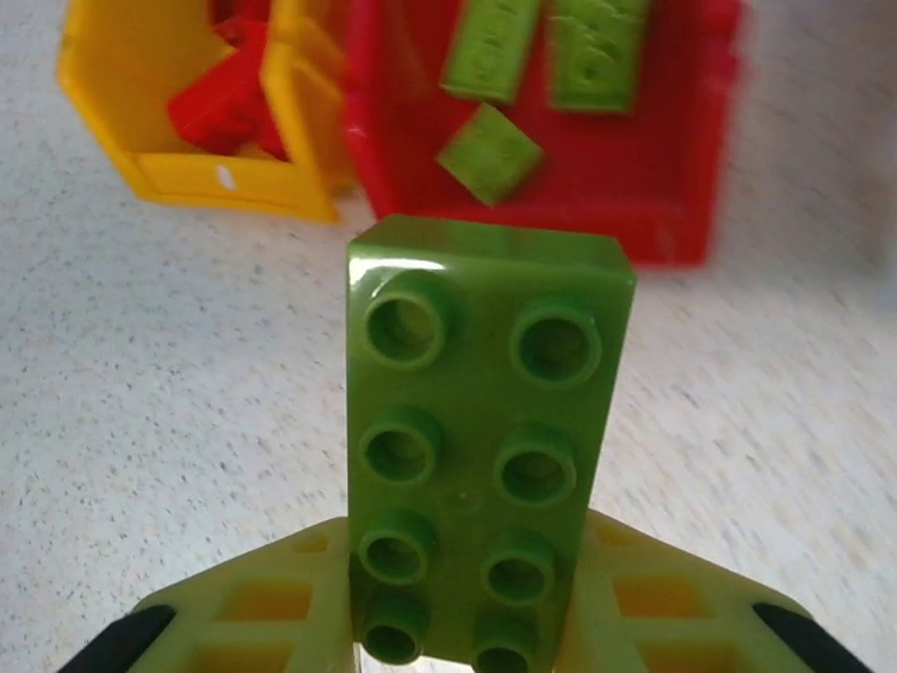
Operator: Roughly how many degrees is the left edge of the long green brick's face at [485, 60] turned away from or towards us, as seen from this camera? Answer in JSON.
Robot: {"direction": "away", "degrees": 17}
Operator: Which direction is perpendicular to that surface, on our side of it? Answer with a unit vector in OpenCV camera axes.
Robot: [-0.32, -0.03, -0.95]
